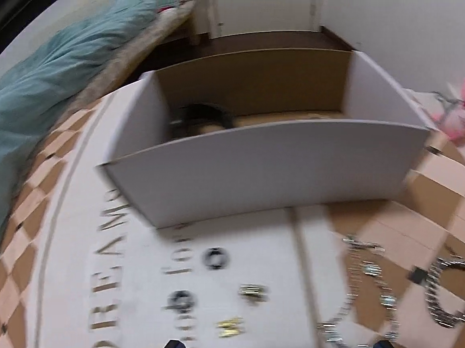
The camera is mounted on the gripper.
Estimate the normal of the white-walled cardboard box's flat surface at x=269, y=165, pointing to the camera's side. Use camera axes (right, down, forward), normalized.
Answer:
(0.07, 0.74, -0.67)
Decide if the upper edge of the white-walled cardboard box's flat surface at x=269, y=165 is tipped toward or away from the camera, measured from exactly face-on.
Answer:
Toward the camera
